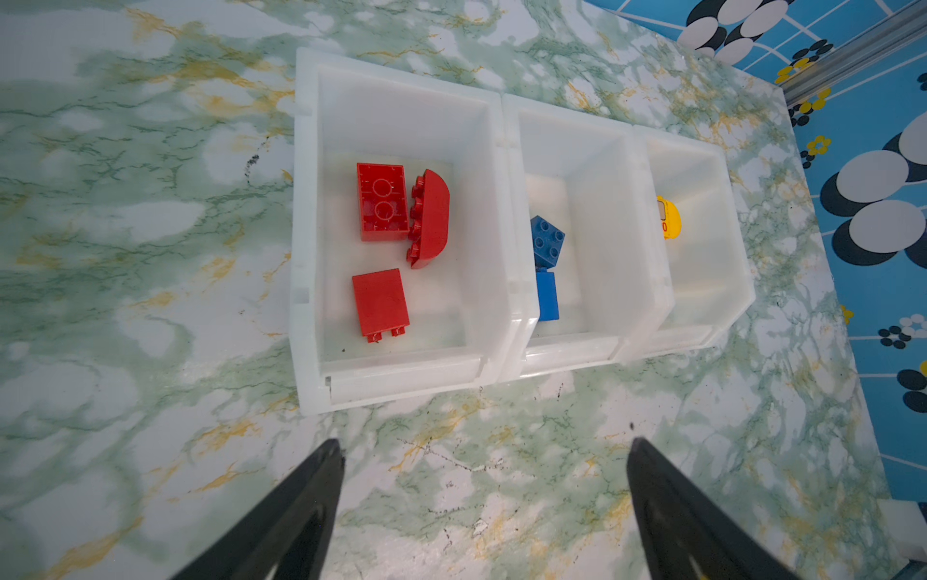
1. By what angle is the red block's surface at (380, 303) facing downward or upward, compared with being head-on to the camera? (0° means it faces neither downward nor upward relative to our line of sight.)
Up by 7°
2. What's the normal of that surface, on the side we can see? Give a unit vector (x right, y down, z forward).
(0.32, -0.16, -0.93)
